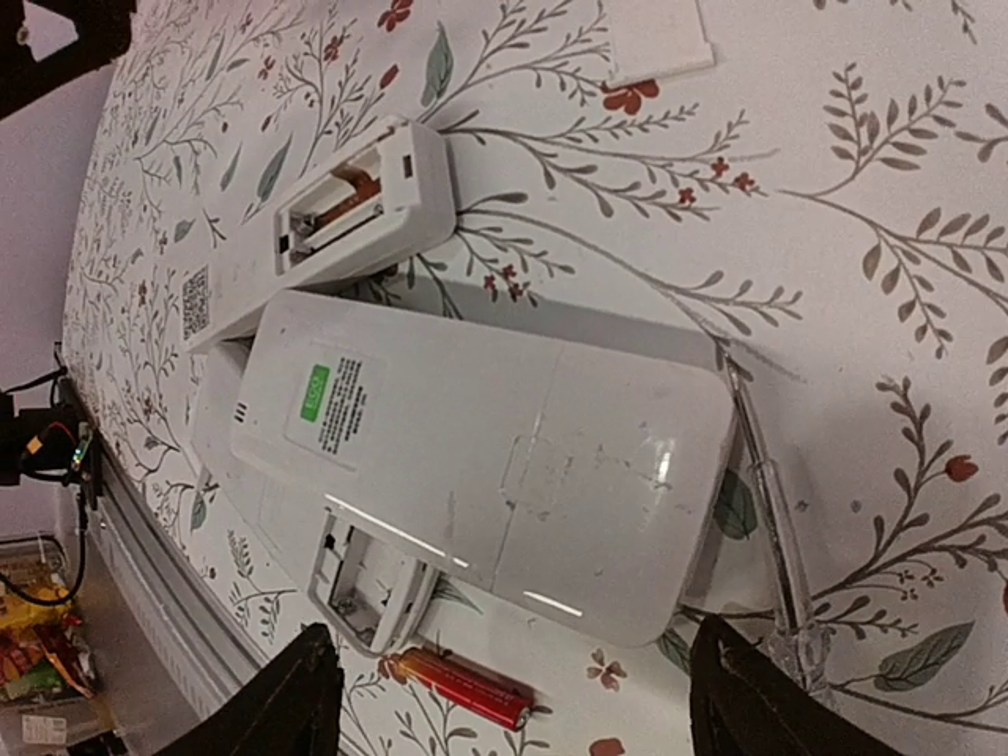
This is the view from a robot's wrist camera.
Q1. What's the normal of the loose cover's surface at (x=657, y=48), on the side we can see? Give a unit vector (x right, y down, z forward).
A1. x=-0.54, y=-0.03, z=-0.84

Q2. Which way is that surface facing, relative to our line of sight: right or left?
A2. Left.

